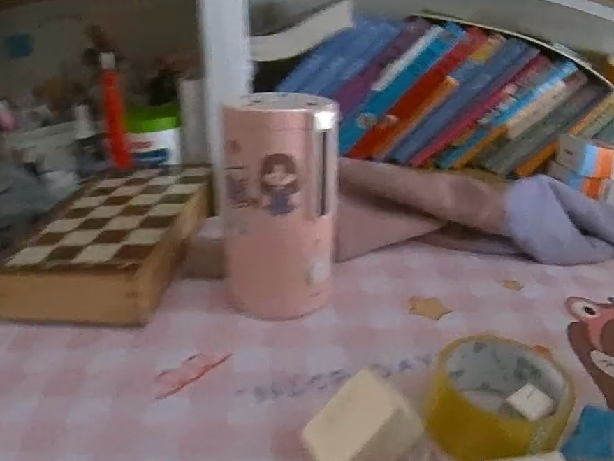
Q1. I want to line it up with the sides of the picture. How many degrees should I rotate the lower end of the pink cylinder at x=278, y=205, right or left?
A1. 0 deg

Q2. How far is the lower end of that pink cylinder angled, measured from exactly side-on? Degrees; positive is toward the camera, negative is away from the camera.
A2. -22

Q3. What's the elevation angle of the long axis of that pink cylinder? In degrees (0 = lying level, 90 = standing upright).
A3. 90 deg

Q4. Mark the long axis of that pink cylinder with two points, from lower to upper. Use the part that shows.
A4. x=277, y=318 and x=277, y=93

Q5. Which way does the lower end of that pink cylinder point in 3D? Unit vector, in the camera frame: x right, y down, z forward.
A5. [-0.03, 0.92, 0.40]

